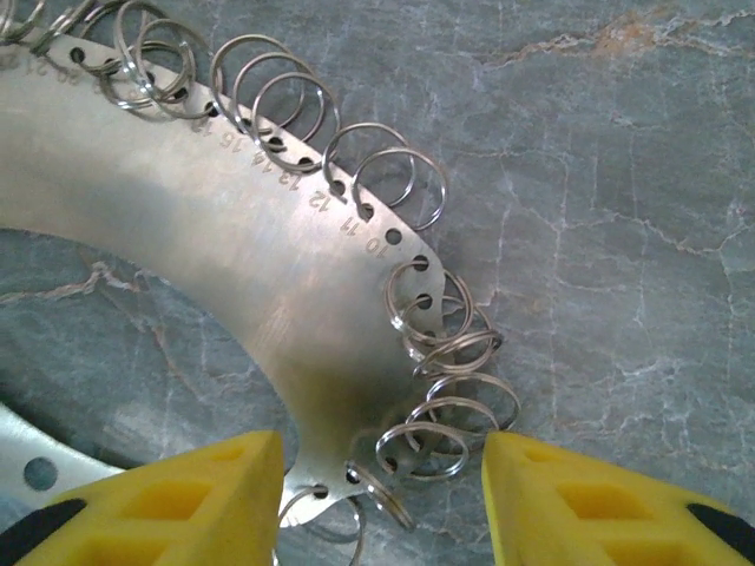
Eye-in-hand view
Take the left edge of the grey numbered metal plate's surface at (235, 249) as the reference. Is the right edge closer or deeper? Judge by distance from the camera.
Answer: closer
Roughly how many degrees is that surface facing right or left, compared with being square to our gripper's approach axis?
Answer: 4 deg left
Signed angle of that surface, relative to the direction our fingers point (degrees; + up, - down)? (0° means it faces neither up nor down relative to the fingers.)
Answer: 24
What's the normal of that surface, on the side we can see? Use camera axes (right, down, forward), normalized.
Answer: (-0.08, 0.04, -1.00)
